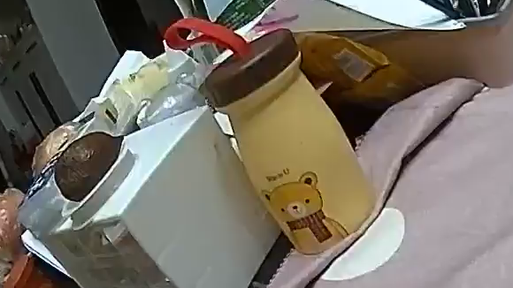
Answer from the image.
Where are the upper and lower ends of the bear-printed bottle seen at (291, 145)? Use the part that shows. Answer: (242, 48) and (347, 240)
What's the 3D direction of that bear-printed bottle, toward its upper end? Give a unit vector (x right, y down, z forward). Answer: [-0.53, -0.81, -0.27]
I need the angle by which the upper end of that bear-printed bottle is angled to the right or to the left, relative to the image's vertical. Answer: To the left by 29°
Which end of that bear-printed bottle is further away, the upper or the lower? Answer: The lower end
